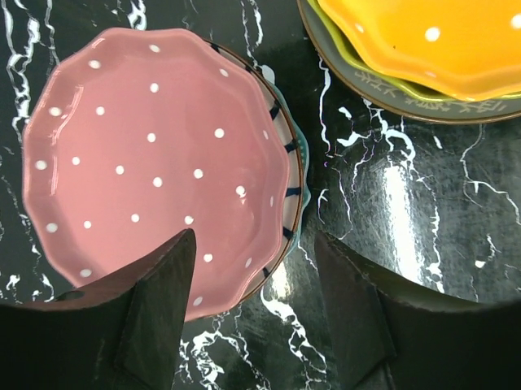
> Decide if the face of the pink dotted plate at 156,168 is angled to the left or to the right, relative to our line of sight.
left
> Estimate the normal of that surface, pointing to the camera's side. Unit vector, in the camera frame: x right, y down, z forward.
[-0.23, 0.12, -0.96]
